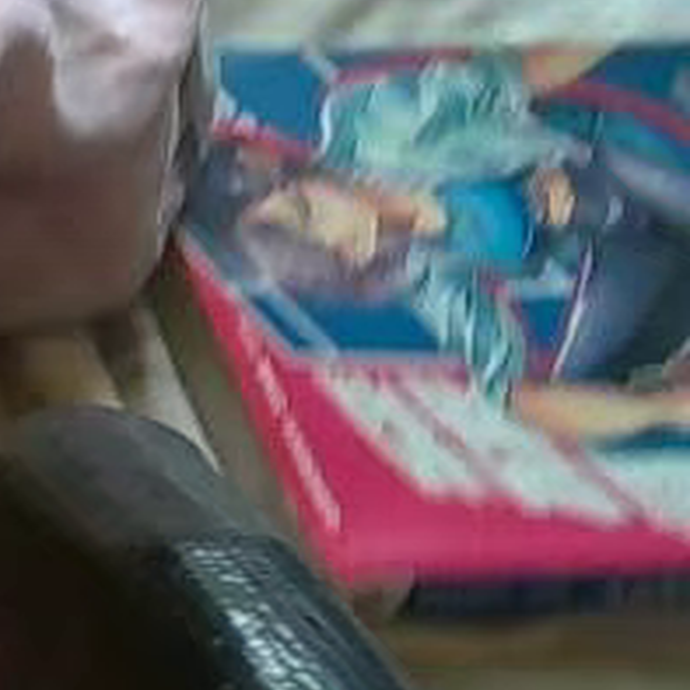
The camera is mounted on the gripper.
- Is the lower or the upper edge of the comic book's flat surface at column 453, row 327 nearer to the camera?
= lower
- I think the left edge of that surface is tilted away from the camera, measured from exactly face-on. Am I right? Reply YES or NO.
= NO
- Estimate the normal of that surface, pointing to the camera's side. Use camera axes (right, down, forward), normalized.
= [0.49, -0.61, -0.62]
